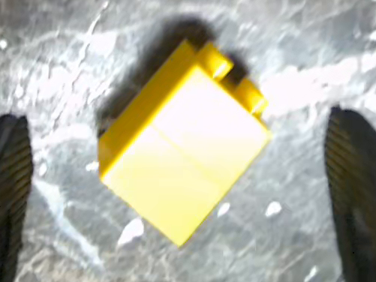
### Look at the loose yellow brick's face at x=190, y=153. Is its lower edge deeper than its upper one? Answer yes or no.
Yes

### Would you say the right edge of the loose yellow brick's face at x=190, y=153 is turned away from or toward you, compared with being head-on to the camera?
Away

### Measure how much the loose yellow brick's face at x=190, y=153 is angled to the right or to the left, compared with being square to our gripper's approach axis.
Right by 10°

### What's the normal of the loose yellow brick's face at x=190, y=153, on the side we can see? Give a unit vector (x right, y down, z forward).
(0.19, 0.55, -0.81)

